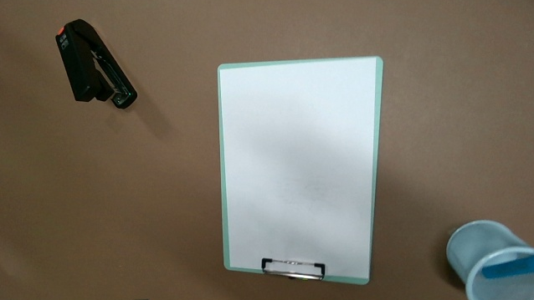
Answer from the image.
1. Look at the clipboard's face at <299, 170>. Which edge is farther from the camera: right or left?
the left edge
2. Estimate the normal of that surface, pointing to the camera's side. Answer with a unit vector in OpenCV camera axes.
[-0.26, 0.06, -0.96]
